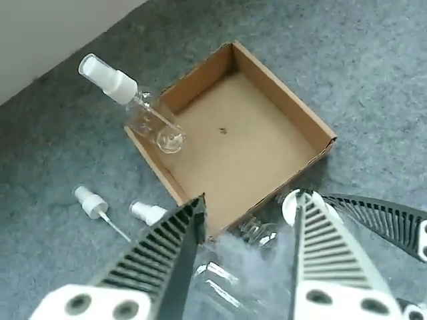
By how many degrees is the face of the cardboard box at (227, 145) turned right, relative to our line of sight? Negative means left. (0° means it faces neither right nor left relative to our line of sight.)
-9
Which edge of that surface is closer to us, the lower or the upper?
Lower.
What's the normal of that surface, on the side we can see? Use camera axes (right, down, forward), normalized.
(-0.20, -0.28, -0.94)
